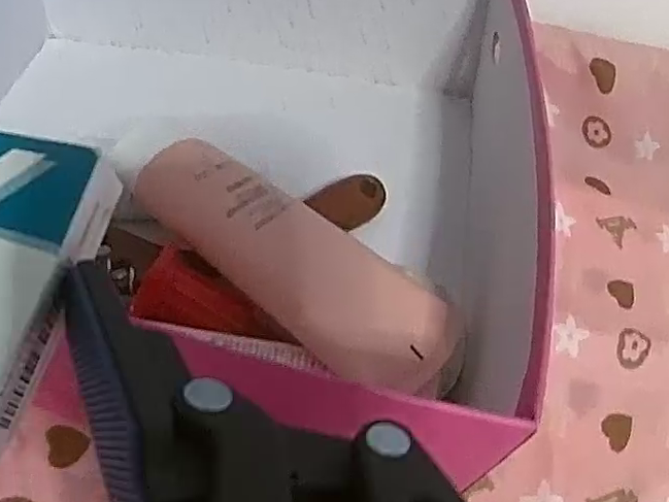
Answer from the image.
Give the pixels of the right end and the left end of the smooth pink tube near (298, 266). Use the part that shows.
(441, 378) and (147, 156)
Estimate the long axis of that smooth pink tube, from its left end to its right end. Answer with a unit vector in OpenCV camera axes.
[0.81, 0.56, -0.18]
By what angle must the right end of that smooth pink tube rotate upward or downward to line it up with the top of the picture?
turn it up by 37°
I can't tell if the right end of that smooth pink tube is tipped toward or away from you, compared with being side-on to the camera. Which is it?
toward
